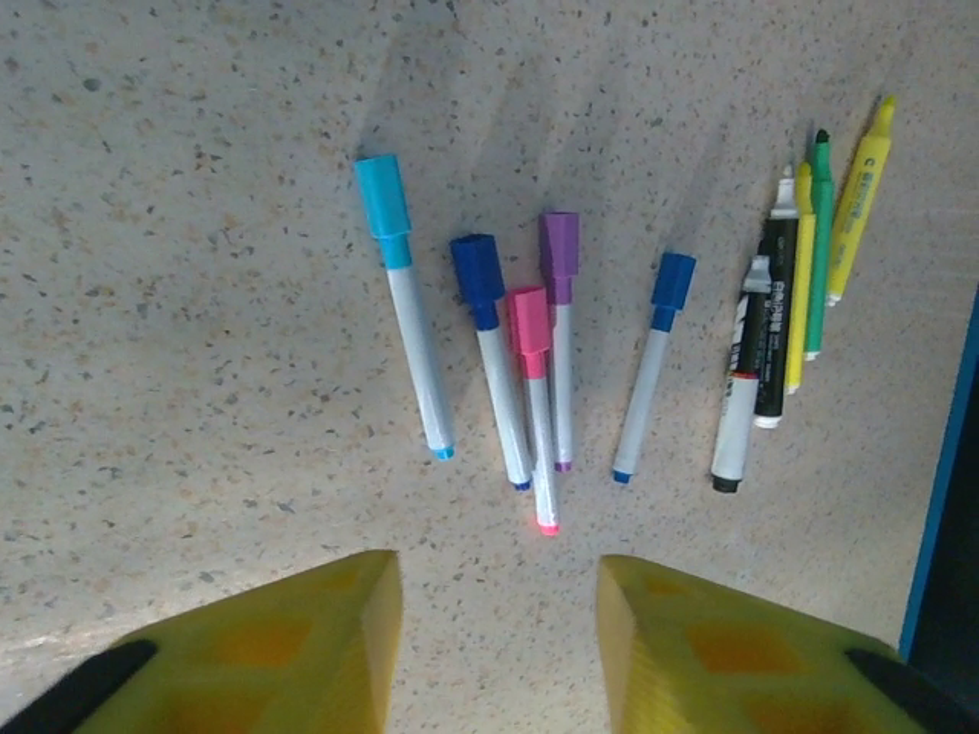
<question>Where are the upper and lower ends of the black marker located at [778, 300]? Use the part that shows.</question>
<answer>[787, 167] and [769, 428]</answer>
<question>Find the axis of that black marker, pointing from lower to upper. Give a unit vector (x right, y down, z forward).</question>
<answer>[-0.04, -0.97, -0.22]</answer>
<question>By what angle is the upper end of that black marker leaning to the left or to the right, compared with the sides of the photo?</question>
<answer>4° to the right</answer>
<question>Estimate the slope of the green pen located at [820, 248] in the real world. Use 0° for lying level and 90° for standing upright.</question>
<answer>3°</answer>
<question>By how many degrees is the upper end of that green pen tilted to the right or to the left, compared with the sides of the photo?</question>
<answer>3° to the right</answer>
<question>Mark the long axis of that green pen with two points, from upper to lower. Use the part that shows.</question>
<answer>[826, 129] and [815, 360]</answer>
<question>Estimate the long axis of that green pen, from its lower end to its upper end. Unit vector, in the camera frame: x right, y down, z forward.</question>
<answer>[-0.08, -0.97, -0.24]</answer>
